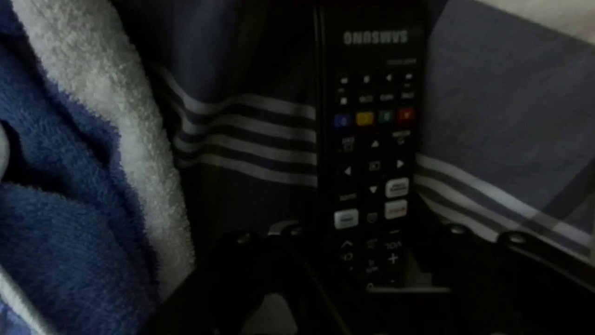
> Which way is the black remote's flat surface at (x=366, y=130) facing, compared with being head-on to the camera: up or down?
Down
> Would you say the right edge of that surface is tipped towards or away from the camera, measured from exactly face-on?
Away from the camera
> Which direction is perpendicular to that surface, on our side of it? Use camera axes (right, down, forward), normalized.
x=0.12, y=0.33, z=-0.94
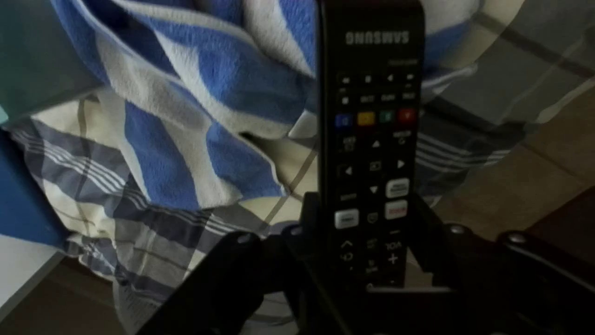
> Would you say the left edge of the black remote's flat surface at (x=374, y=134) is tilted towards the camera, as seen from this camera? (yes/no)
Yes
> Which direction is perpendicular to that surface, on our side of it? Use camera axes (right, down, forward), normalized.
x=0.25, y=0.29, z=-0.92
